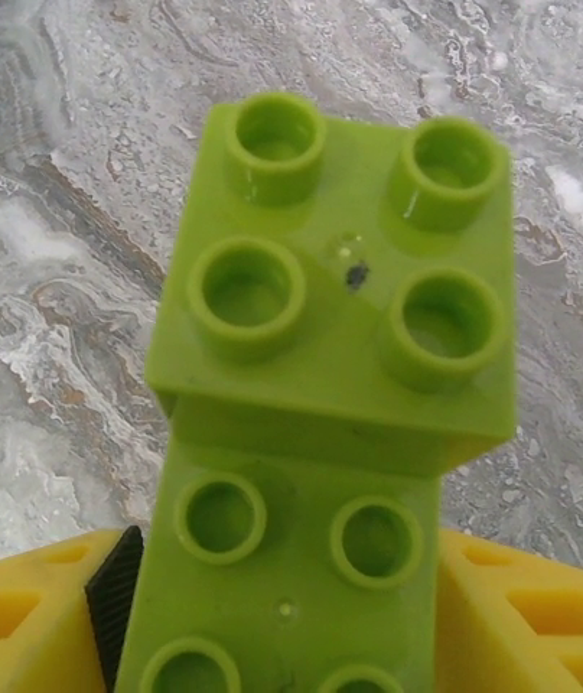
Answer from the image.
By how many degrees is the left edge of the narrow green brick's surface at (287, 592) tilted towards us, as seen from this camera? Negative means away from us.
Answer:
3
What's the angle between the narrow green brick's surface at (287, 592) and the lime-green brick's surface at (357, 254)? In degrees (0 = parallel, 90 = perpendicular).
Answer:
8 deg
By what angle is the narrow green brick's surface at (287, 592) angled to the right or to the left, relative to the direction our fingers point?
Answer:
right by 3 deg
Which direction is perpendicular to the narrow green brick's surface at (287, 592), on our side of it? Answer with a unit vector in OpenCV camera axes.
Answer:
[0.07, -0.23, -0.97]
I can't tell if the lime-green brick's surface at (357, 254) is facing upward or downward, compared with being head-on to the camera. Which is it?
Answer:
up
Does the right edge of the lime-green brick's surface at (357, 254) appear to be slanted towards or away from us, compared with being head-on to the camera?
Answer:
away
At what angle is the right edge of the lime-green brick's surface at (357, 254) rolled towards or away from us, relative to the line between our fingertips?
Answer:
away by 3 deg
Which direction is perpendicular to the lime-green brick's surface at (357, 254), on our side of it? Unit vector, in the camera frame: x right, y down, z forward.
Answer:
[0.07, -0.36, -0.93]
